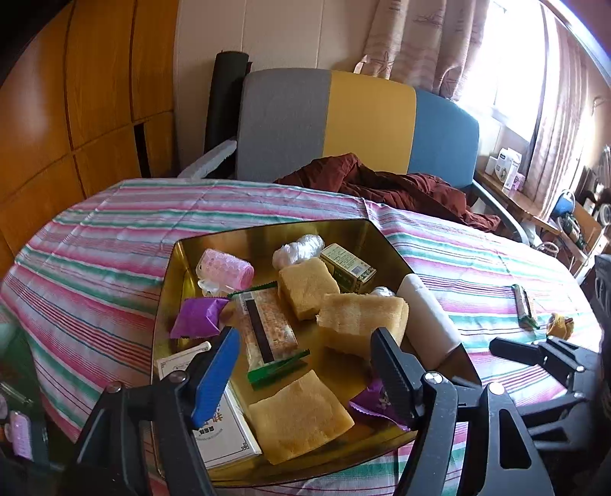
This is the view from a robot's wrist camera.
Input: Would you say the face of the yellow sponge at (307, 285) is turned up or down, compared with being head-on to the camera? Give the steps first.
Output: Normal (right, down, forward): [0.01, -0.75, -0.66]
Result: up
